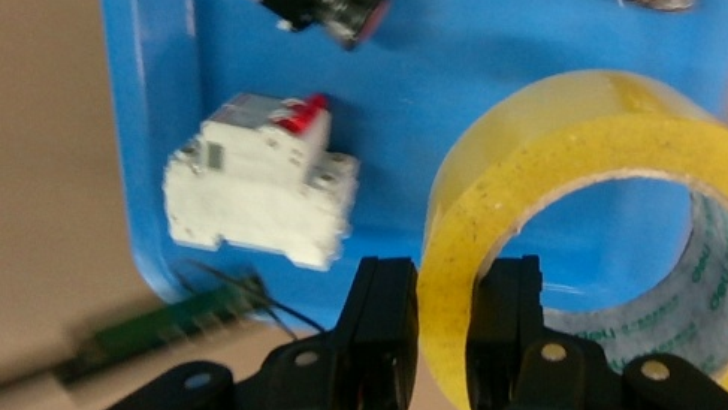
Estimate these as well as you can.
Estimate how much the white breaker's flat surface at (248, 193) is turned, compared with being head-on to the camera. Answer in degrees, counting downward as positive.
32
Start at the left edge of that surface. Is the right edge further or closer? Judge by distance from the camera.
Closer.
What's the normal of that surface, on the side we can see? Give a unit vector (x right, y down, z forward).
(-0.17, 0.52, -0.84)
